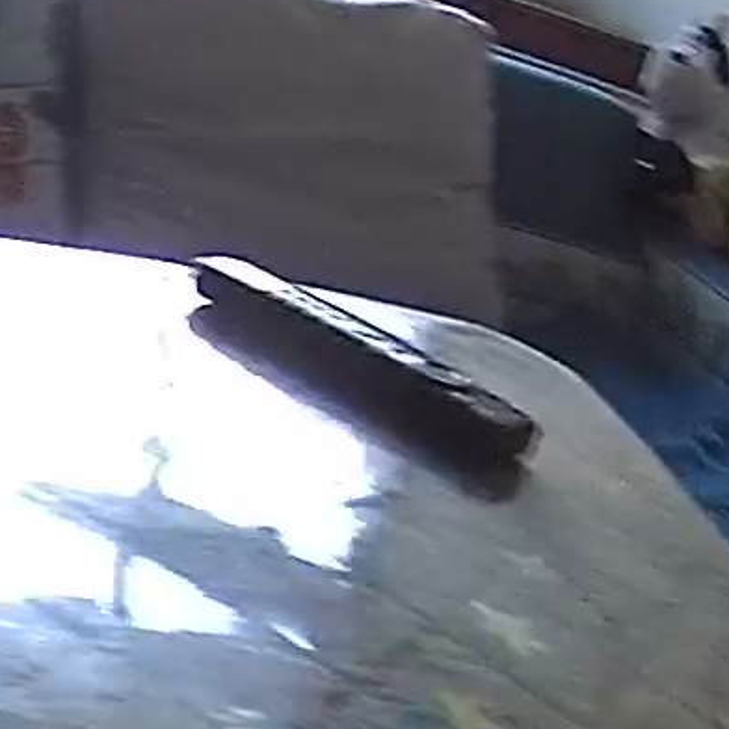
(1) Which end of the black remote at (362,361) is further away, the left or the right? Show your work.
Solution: Ends: left (191,271); right (526,460)
Axis, right to left (right, down, forward): (-0.79, -0.39, 0.48)
Result: Left.
